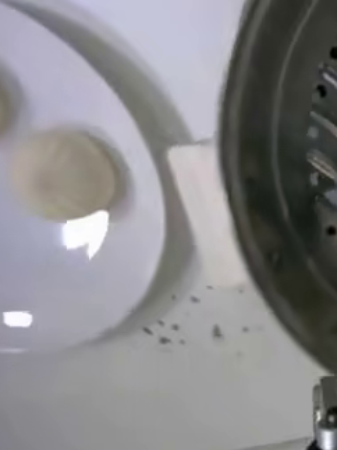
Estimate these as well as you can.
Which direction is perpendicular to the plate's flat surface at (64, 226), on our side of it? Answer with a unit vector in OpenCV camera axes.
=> (-0.48, 0.29, -0.83)
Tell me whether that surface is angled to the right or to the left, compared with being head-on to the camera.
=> Left
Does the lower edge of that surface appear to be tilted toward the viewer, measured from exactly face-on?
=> No
